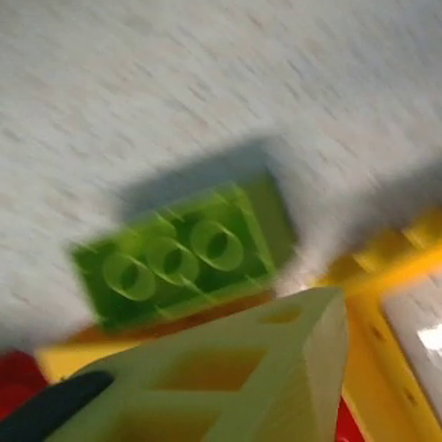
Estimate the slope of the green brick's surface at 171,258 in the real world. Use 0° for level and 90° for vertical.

5°.

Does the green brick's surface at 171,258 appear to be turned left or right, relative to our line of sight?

Left.

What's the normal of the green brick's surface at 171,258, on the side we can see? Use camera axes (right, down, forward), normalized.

[-0.51, 0.17, -0.84]

